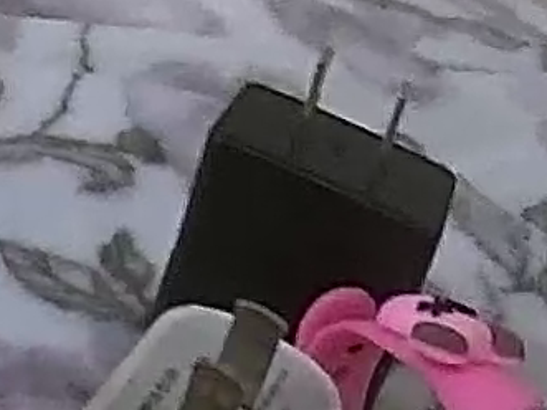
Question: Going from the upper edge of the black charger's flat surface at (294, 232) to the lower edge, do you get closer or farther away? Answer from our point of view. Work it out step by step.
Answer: Normal (right, down, forward): x=-0.26, y=0.34, z=-0.90
Result: farther away

